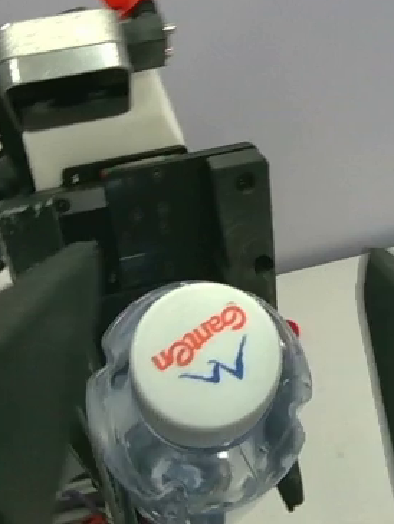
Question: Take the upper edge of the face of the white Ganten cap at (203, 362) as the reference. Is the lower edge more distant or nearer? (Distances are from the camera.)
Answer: nearer

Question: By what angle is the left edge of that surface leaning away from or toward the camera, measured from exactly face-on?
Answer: away by 3°

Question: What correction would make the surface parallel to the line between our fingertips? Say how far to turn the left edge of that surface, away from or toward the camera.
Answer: 0°

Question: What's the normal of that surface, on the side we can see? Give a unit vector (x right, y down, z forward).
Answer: x=-0.06, y=-0.35, z=-0.94

